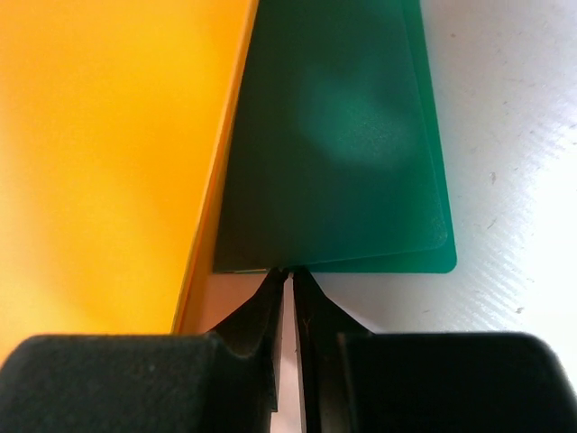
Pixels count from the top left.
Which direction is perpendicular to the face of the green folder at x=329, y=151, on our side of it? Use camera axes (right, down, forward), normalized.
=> [-0.38, 0.18, -0.91]
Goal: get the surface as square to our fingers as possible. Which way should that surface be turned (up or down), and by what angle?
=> Turn it down by 37 degrees
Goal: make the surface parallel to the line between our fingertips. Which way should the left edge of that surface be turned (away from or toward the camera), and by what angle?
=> Turn it toward the camera by 22 degrees
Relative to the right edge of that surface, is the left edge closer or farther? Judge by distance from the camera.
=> Farther
